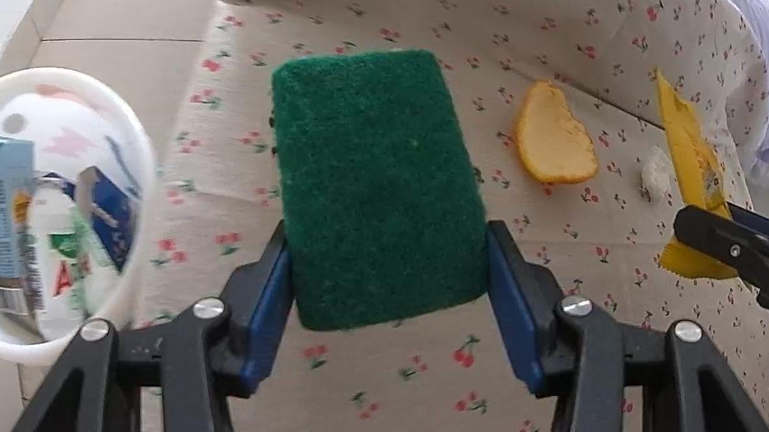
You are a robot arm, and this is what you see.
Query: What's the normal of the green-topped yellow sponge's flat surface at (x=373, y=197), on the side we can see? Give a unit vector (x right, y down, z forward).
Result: (0.12, -0.23, -0.97)
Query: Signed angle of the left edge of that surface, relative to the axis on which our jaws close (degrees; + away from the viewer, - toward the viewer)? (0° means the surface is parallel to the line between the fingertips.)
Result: -7
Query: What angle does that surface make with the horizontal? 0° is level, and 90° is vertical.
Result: 13 degrees.
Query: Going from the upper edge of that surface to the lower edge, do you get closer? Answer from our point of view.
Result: Yes.
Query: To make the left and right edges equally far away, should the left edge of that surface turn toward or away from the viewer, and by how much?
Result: Turn it away from the viewer by 6 degrees.
